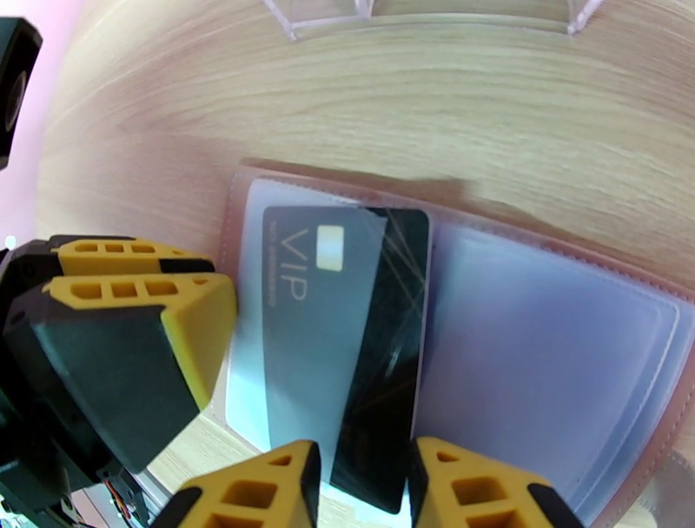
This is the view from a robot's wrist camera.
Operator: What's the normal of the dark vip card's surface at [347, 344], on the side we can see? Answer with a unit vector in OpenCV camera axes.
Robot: (-0.55, 0.07, -0.83)
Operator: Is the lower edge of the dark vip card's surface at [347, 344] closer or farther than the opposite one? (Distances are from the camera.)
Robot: Farther.
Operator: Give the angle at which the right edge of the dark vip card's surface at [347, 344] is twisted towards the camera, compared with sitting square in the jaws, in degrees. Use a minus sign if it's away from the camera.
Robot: 31
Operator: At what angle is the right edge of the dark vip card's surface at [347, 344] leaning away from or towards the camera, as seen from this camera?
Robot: 34° towards.
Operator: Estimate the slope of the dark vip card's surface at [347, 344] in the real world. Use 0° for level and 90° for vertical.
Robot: 3°.
